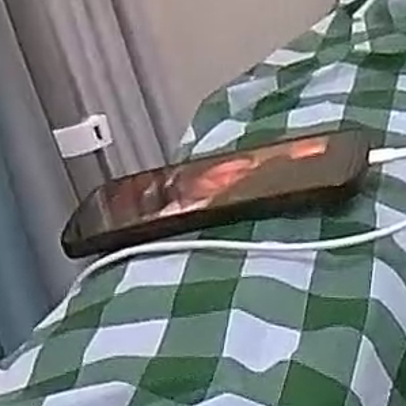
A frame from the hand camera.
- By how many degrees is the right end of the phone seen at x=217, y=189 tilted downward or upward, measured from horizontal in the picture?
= 13° up
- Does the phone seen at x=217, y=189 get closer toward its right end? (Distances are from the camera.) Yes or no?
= yes
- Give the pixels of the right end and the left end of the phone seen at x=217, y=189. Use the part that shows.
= x=377, y=157 and x=59, y=229
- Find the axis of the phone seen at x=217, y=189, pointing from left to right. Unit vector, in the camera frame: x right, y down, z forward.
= [0.95, -0.19, -0.25]
